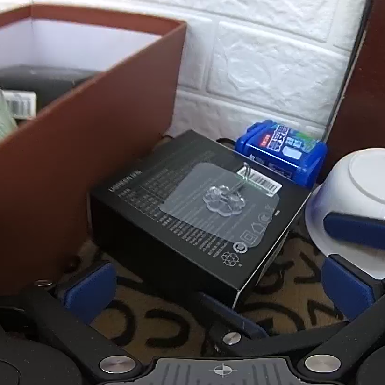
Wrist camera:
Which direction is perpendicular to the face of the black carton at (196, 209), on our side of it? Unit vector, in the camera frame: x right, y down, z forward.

x=0.12, y=-0.72, z=-0.69

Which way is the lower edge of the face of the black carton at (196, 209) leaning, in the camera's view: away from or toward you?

Toward.

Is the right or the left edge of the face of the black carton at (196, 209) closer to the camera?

Left.

